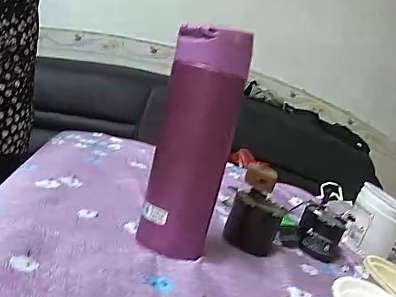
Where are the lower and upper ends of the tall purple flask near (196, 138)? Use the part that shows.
(164, 255) and (221, 24)
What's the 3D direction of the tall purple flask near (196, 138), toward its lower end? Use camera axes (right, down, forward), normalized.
(-0.27, 0.96, 0.06)
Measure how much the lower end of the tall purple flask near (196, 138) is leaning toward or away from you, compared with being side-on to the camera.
3° away from me
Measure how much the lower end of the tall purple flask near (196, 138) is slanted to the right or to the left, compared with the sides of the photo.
14° to the left
